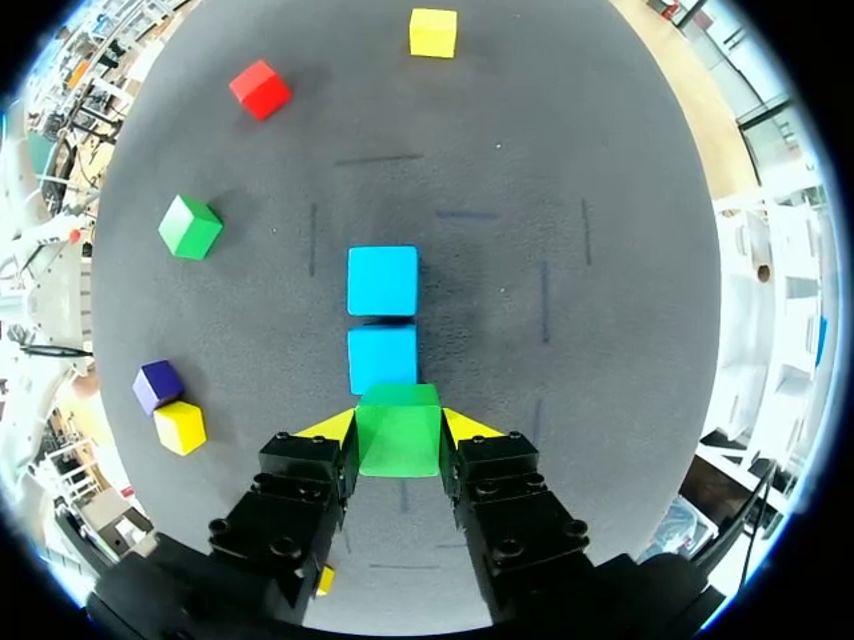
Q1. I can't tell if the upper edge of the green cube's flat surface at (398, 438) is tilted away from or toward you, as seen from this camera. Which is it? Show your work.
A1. Normal (right, down, forward): (0.05, 0.14, -0.99)
Result: toward

